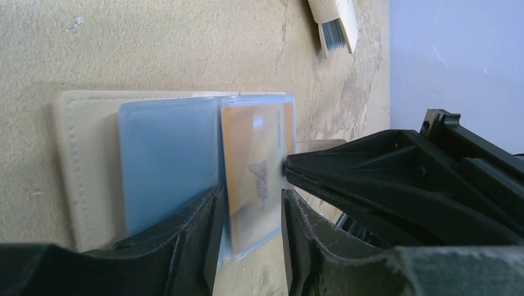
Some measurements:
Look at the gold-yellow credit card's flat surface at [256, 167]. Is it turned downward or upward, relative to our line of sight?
downward
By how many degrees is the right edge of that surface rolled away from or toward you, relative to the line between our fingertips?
48 degrees away from me
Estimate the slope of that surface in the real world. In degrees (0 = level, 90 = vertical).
7 degrees
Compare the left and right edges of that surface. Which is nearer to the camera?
the left edge
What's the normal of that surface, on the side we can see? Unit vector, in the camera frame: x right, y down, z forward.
[0.74, 0.08, -0.67]
